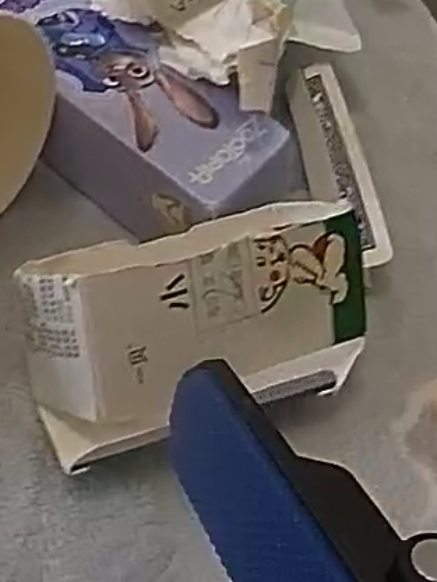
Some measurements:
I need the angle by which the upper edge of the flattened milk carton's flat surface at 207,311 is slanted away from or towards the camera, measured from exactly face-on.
13° towards
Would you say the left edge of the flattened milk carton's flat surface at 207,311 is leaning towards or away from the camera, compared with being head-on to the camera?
towards
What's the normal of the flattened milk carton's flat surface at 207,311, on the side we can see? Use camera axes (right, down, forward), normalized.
[0.45, 0.17, -0.88]
